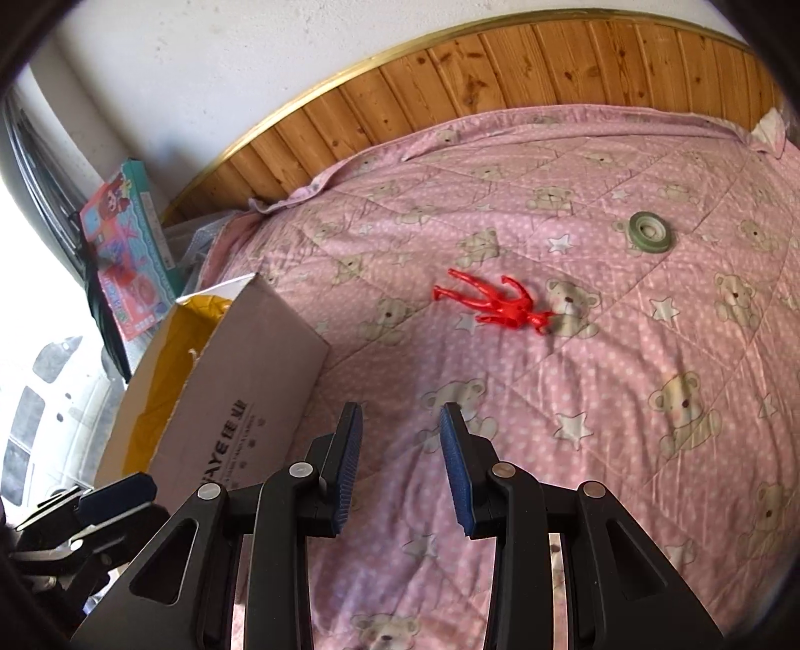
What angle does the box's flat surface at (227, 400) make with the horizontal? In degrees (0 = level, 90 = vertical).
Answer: 89 degrees
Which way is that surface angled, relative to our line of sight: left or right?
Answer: right
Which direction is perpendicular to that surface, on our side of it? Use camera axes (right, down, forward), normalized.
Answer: (0.86, -0.04, -0.51)
